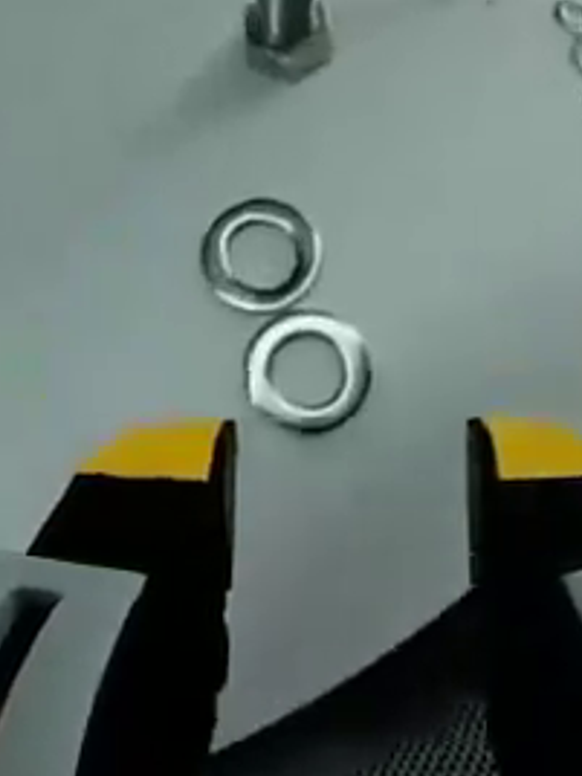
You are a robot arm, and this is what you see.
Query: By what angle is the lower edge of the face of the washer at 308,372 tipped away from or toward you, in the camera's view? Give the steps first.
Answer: Normal (right, down, forward): (0.00, -0.06, -1.00)
Result: toward me by 5 degrees
